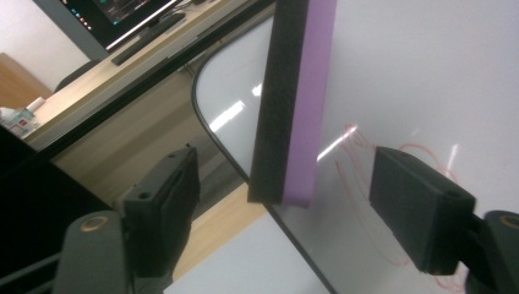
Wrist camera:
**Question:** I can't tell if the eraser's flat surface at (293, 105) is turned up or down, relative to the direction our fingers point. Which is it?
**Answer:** up

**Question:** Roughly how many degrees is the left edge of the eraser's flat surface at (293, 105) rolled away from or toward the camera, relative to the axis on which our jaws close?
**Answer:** away by 2 degrees

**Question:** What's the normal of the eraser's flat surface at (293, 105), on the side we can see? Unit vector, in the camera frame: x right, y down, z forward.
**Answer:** (-0.04, -0.01, -1.00)

